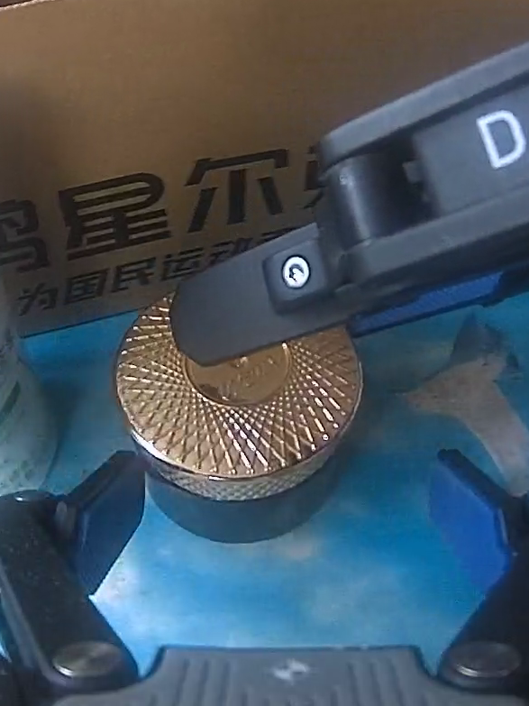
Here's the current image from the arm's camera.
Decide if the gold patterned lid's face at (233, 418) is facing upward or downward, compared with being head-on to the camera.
Upward

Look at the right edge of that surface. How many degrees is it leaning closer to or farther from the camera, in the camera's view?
6° closer to the camera

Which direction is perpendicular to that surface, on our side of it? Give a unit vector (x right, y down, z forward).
[-0.05, -0.48, -0.88]

